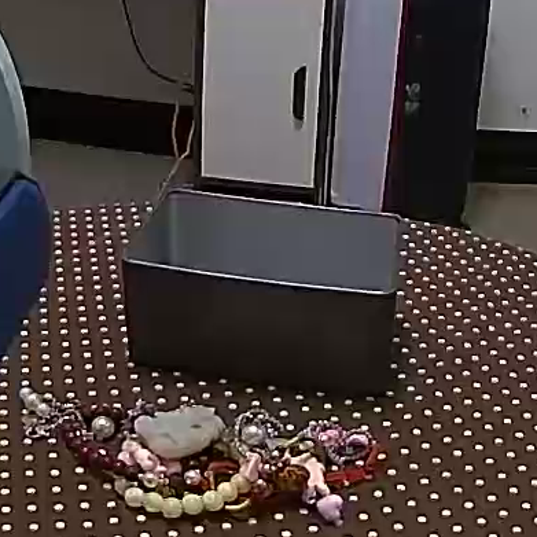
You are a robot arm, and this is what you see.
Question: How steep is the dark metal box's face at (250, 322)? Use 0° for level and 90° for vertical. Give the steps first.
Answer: Normal (right, down, forward): [-0.17, 0.49, -0.85]
Up: [0.03, -0.87, -0.50]
Result: 90°

